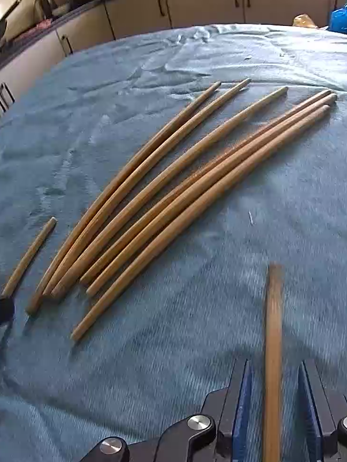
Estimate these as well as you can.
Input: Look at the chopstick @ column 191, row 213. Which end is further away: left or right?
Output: the right end
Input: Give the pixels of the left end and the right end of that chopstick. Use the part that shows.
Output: column 73, row 340 and column 329, row 107
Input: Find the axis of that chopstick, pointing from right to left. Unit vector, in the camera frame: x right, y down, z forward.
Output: [-0.71, 0.67, -0.20]
